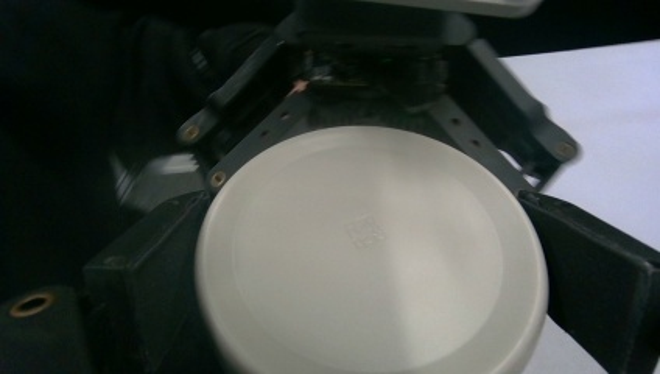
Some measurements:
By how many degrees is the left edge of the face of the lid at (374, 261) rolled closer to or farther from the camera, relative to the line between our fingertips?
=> 0°
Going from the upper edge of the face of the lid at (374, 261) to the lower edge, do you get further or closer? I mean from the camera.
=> closer
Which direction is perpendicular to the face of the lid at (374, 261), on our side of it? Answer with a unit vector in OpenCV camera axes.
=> (0.01, -0.60, -0.80)
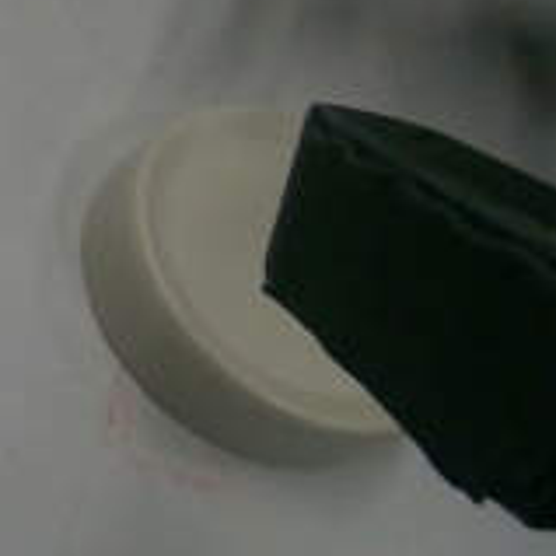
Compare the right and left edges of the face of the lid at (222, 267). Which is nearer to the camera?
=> the left edge
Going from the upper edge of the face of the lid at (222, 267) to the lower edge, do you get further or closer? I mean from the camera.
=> closer
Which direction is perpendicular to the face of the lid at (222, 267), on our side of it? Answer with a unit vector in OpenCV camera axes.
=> (0.59, -0.42, -0.69)
